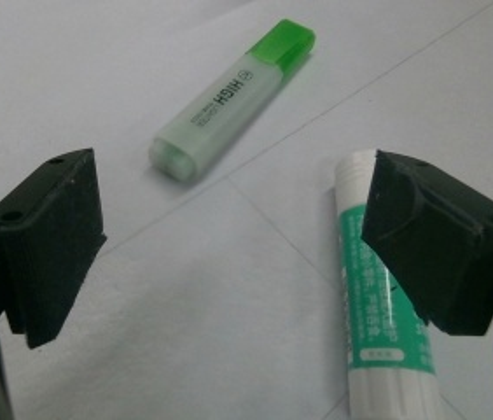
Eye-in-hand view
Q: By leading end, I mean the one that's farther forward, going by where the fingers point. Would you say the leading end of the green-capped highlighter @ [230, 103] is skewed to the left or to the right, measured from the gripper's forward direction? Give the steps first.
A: Ends: right [308, 27]; left [161, 172]
Axis, left to right (right, down, forward): (0.53, -0.68, 0.51)
Fingers: (-0.10, -0.30, 0.95)
Result: right
